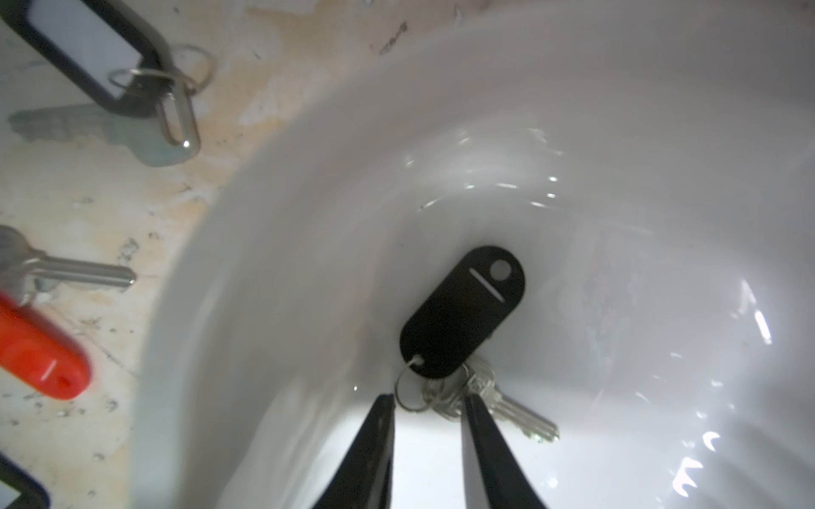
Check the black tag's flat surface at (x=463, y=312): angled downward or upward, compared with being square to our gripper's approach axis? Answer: Up.
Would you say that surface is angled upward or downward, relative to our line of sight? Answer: Down.
